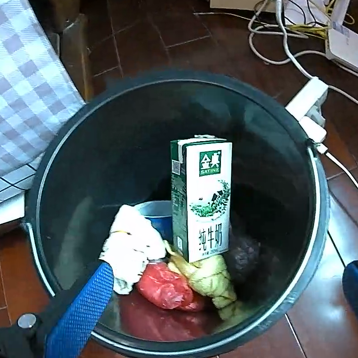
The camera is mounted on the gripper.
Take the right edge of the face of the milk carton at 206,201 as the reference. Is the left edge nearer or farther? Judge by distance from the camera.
nearer

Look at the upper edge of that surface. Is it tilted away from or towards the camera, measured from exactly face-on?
towards

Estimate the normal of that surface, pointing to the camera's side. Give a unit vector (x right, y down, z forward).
(0.29, 0.19, -0.94)

